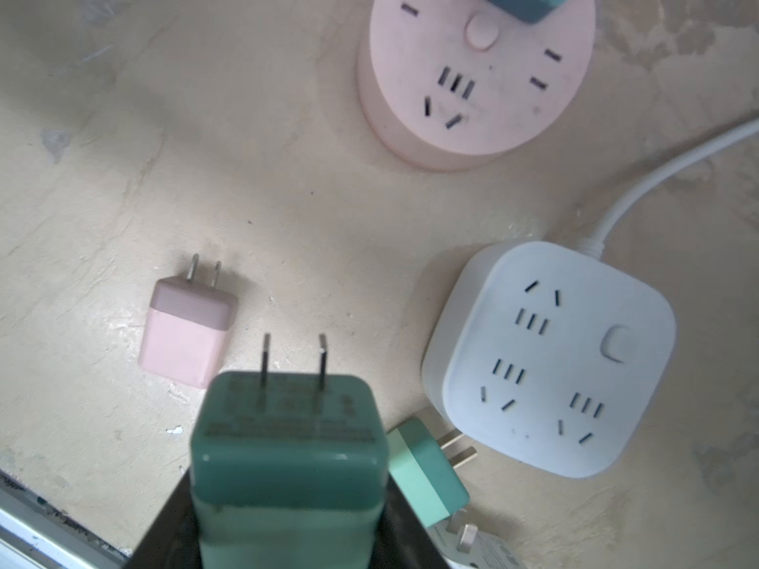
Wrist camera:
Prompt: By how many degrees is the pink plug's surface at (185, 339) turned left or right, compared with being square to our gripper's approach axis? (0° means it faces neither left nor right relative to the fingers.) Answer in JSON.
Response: {"direction": "left", "degrees": 3}

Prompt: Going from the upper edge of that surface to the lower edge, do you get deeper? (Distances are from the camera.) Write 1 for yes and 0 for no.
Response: 1

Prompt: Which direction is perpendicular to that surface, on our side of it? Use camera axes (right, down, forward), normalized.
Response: (0.24, 0.12, -0.96)

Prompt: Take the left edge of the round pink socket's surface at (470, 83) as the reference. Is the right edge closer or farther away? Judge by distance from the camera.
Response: farther away

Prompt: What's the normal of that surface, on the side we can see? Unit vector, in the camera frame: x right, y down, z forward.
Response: (0.25, 0.08, -0.97)

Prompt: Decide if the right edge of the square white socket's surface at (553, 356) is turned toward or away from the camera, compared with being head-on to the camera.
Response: away

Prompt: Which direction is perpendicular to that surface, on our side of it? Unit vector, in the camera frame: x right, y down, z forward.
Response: (0.25, 0.07, -0.97)

